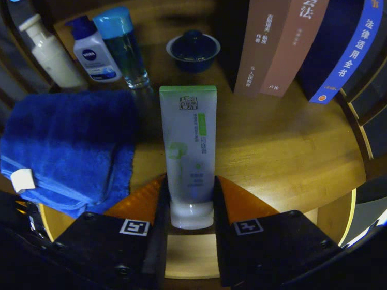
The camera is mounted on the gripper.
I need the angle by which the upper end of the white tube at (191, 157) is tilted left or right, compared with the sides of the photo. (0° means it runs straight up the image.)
Left by 2 degrees.
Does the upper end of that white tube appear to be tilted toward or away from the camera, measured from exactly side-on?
Toward.
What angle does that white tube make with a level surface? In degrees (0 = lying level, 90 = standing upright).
32 degrees.
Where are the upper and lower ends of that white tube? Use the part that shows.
(189, 85) and (193, 228)
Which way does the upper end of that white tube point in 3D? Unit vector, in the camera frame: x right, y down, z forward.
(-0.02, -0.97, -0.25)
